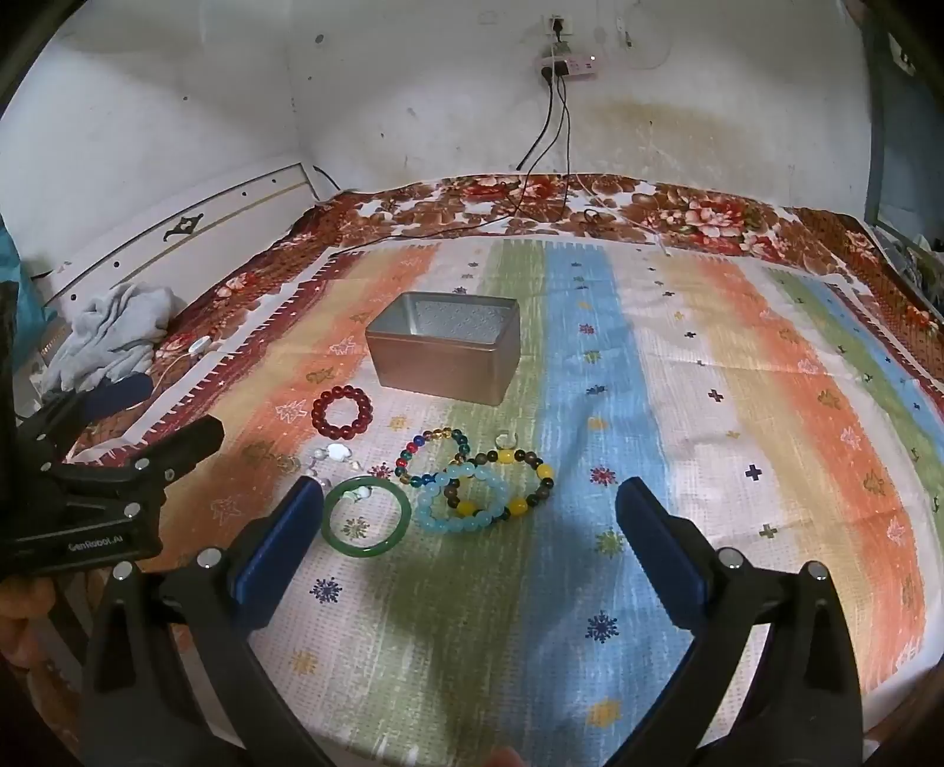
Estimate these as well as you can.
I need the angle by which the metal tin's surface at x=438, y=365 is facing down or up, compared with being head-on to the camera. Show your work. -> Normal (right, down, forward): x=-0.33, y=0.60, z=-0.73
Result: 38° down
